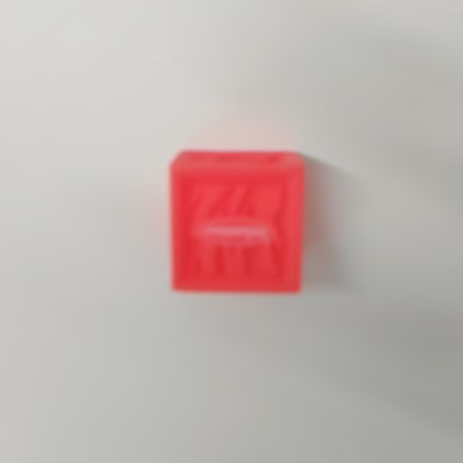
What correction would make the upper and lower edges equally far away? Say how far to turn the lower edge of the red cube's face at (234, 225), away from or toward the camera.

Turn it 8° toward the camera.

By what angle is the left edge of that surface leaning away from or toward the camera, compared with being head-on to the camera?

0°.

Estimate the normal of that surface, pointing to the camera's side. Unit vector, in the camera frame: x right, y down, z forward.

x=0.00, y=0.14, z=-0.99

